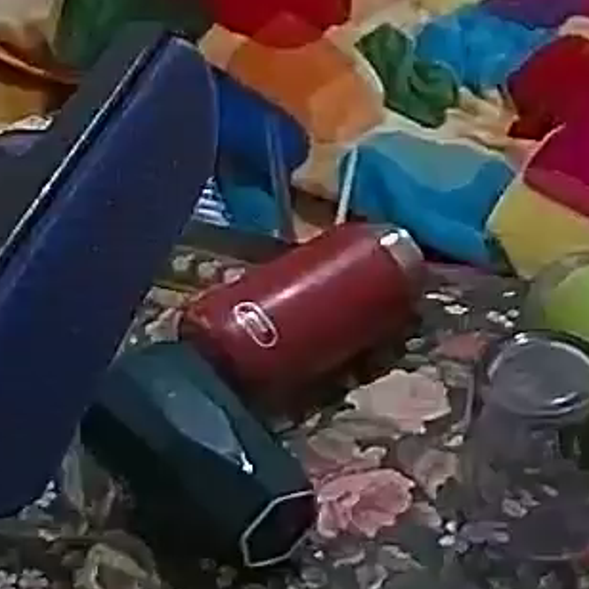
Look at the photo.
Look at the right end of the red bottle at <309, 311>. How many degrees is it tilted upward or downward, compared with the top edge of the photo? 27 degrees up
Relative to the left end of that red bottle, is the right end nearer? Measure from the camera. no
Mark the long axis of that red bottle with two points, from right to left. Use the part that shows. <421, 253> and <197, 366>
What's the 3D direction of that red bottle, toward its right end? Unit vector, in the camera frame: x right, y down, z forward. [0.79, -0.42, 0.44]
